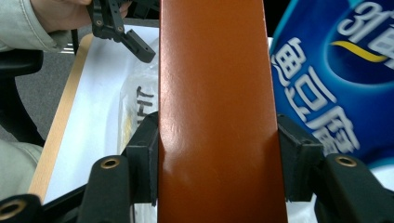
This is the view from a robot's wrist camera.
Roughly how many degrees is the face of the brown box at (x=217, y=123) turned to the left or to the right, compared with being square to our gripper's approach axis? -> right by 1 degree
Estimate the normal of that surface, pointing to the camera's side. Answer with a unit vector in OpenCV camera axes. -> x=0.03, y=-0.17, z=-0.98
